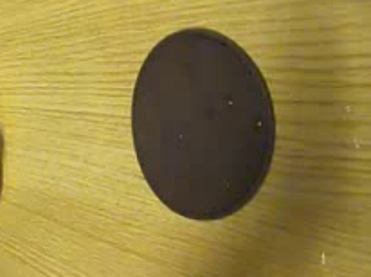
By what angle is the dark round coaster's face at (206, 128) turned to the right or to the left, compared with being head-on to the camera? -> 33° left
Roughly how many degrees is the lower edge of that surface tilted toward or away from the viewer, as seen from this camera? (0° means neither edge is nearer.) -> 2° away
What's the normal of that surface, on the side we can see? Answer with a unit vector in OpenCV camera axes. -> (-0.57, 0.05, -0.82)
